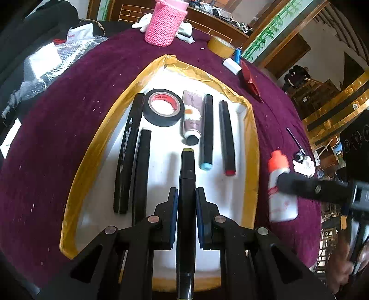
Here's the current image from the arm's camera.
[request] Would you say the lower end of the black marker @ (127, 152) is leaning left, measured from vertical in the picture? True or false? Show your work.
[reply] Ends: lower (119, 213); upper (141, 93)
Result: true
